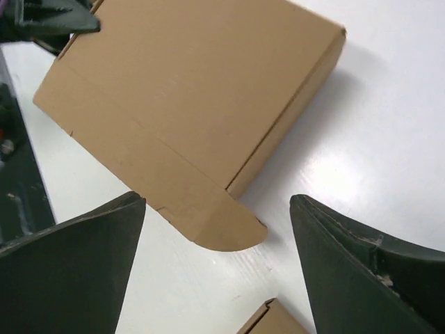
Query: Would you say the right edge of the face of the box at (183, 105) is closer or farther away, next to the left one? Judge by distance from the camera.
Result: closer
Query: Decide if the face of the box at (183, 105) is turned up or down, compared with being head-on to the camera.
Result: up
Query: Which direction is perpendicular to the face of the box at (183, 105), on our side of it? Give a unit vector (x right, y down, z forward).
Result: x=-0.29, y=-0.10, z=-0.95
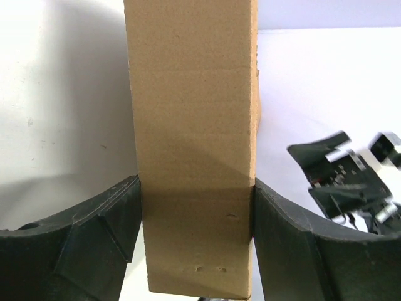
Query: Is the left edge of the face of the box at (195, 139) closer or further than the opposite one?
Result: further
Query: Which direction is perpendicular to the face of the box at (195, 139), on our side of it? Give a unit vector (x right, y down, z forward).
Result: x=-0.15, y=0.16, z=-0.98
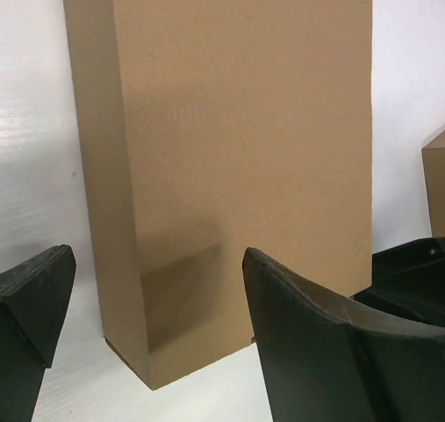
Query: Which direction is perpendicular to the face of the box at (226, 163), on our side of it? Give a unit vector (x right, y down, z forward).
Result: x=0.64, y=0.09, z=-0.76
